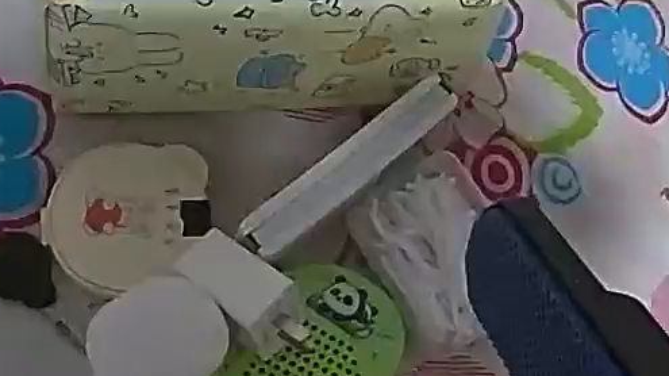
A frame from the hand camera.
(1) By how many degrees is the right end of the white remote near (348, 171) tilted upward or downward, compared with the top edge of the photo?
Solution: Upward by 39 degrees
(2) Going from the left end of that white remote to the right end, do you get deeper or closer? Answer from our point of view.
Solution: Deeper
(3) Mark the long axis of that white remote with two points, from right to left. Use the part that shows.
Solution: (446, 88) and (246, 249)
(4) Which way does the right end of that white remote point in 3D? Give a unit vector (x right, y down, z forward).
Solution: [0.72, -0.57, 0.40]
